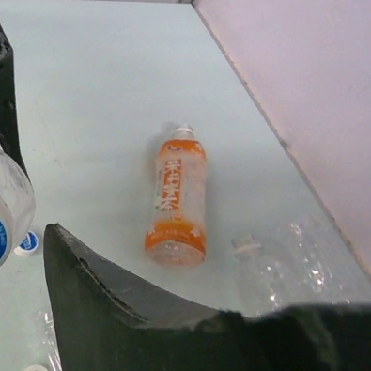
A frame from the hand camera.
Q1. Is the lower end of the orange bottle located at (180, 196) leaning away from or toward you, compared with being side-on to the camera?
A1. Toward

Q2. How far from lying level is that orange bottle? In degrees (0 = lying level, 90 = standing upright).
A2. 0 degrees

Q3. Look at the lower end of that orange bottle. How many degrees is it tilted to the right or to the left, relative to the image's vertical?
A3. 4 degrees left

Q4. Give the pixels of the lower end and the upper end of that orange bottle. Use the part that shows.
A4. (176, 266) and (185, 126)

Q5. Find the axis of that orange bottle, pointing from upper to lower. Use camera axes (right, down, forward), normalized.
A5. [-0.04, 0.79, -0.61]

